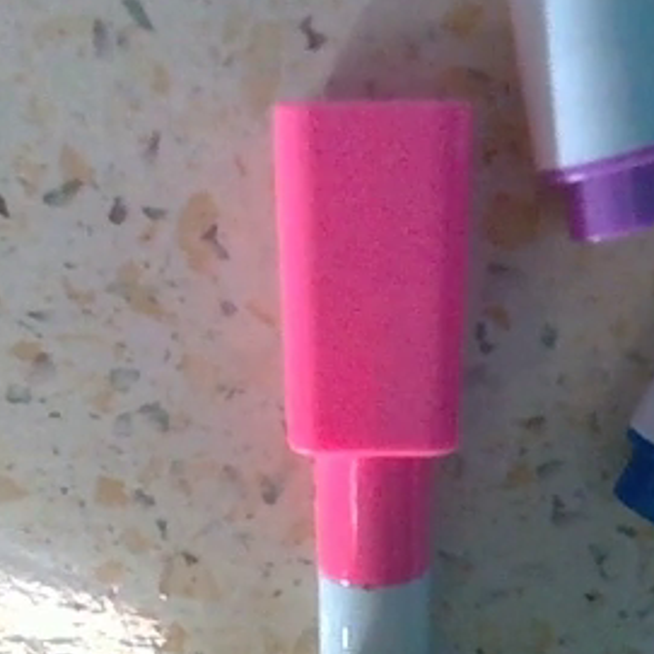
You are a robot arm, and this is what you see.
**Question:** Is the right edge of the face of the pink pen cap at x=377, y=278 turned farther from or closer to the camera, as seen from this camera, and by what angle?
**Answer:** 0 degrees

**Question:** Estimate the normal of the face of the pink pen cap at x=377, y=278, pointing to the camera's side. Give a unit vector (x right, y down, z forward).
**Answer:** (-0.04, 0.15, -0.99)

